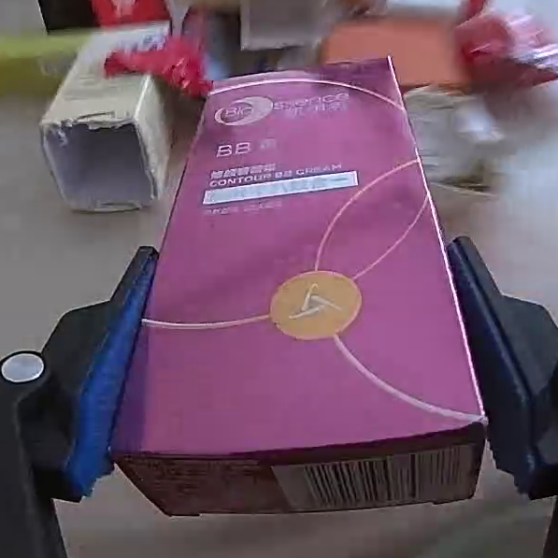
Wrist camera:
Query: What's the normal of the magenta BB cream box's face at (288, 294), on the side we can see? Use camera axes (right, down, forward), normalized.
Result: x=-0.17, y=-0.69, z=-0.71
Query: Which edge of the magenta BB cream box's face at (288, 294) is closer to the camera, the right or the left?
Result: Right.
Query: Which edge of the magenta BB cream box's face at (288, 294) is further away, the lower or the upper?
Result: Upper.
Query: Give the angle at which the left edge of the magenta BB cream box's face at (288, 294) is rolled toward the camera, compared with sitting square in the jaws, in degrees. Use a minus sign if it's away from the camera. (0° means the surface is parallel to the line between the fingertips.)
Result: -9
